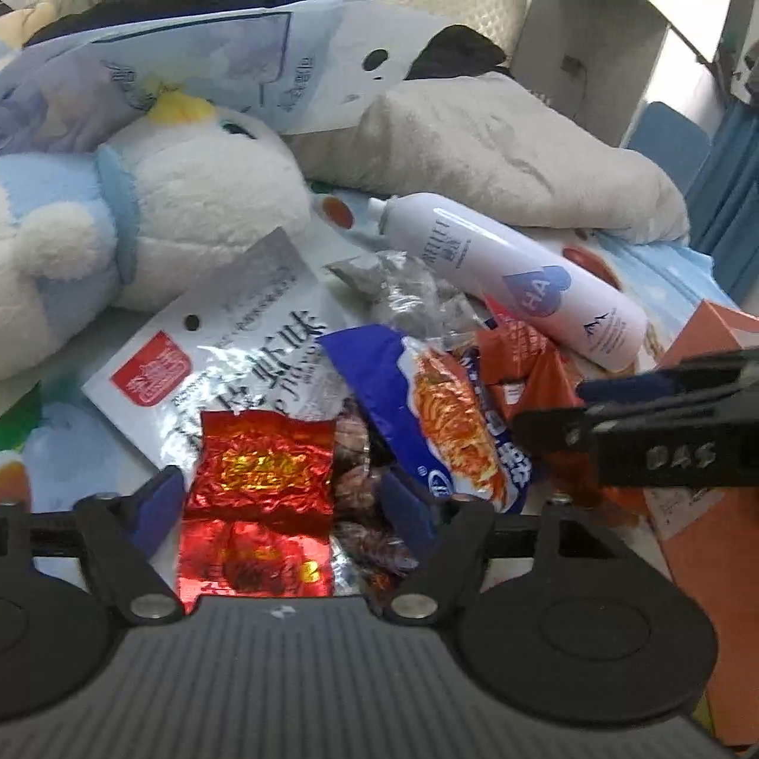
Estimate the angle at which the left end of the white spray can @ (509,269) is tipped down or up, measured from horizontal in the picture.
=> up by 29°
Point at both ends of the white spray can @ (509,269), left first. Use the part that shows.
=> (370,201) and (638,351)
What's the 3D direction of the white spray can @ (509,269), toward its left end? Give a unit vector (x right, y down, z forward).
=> [-0.89, -0.45, -0.02]
